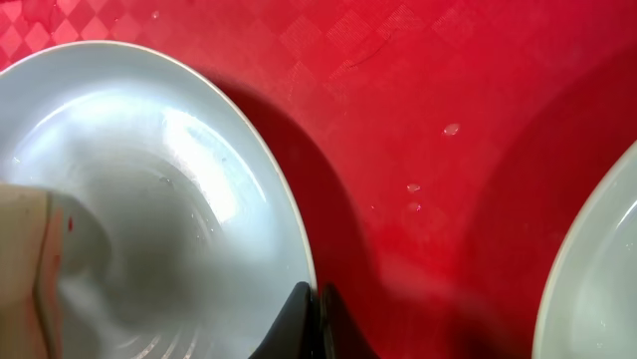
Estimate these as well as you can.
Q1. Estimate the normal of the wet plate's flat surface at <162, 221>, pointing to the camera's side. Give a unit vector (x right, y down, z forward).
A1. x=-0.26, y=-0.01, z=-0.97

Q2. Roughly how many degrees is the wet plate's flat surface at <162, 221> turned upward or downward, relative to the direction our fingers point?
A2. 25° up

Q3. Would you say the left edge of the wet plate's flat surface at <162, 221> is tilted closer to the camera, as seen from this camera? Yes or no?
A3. no

